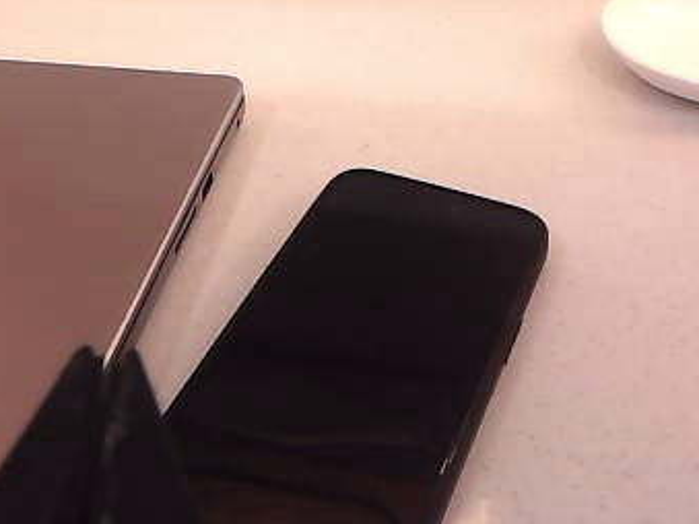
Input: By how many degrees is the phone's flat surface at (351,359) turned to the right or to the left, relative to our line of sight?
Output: 2 degrees to the left.
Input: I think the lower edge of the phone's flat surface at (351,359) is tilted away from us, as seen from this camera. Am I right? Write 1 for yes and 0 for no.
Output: 0
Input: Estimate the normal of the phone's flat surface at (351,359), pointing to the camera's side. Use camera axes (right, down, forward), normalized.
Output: [-0.03, -0.73, -0.68]
